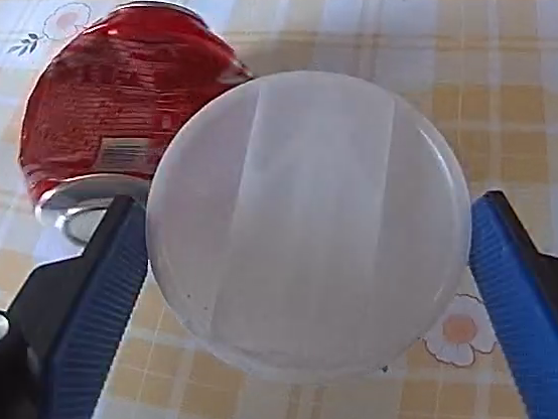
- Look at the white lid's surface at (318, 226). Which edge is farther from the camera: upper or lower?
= upper
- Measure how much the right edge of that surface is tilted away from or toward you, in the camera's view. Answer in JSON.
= {"direction": "toward", "degrees": 4}
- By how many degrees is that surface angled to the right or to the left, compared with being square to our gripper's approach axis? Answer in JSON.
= {"direction": "left", "degrees": 6}
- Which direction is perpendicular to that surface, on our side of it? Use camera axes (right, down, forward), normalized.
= [-0.12, -0.19, -0.97]
